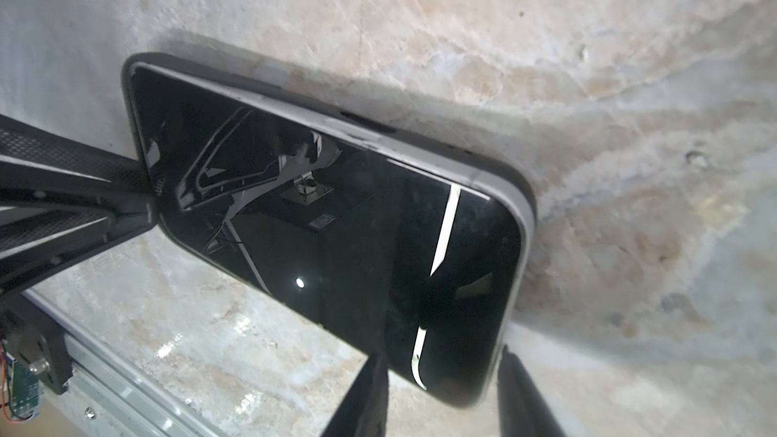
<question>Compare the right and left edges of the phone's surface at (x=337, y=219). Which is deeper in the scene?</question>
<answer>The left edge.</answer>
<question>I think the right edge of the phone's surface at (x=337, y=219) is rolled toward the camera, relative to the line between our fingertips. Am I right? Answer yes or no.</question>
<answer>Yes.</answer>
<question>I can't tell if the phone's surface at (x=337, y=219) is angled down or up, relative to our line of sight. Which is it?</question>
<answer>Down.</answer>
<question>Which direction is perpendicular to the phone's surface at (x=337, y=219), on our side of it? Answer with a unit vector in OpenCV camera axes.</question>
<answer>(-0.50, 0.43, -0.76)</answer>
